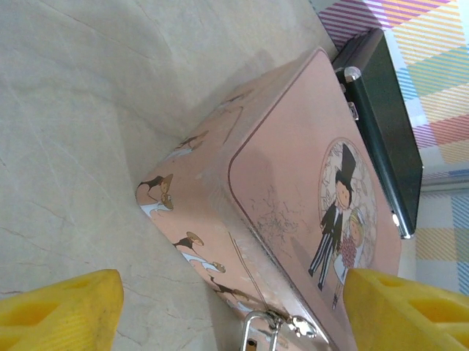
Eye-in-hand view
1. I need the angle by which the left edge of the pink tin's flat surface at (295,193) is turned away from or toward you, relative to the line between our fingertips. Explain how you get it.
Normal (right, down, forward): [0.72, -0.13, -0.68]
Line between the fingertips: [1.00, -0.01, 0.01]
Result: toward me by 45 degrees
